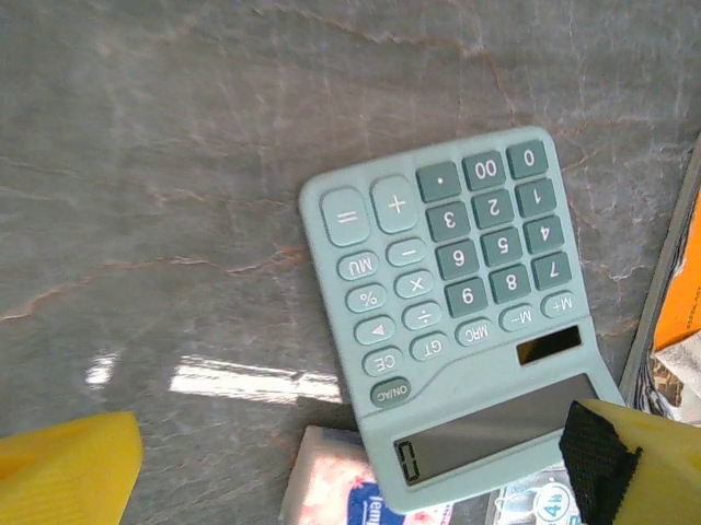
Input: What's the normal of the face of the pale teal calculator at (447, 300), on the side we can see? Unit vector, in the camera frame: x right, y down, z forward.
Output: [0.19, 0.05, -0.98]
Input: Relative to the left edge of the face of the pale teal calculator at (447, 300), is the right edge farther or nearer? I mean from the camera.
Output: Farther.
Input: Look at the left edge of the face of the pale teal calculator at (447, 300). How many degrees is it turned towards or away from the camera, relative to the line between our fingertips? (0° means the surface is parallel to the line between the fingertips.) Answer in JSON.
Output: {"direction": "towards", "degrees": 12}
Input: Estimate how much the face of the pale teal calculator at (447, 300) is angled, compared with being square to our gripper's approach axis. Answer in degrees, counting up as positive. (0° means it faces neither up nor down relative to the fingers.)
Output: 23
